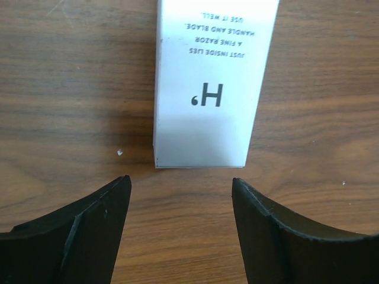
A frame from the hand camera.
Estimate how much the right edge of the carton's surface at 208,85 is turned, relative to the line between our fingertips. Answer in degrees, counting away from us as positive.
8

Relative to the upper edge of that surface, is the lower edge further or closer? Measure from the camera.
further

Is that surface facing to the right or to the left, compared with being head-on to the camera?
to the right

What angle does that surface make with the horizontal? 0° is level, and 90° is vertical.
2°

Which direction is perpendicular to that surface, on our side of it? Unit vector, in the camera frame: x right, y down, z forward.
x=0.13, y=0.41, z=-0.90

